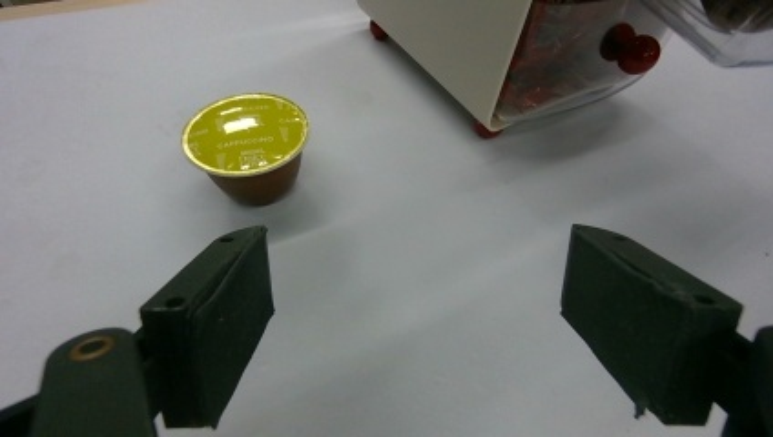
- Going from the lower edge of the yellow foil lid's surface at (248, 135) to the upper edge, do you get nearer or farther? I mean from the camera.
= farther
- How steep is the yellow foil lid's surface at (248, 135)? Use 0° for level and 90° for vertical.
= 3°
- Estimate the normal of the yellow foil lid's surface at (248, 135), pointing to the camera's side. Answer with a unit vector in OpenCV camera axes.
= (0.03, -0.57, -0.82)
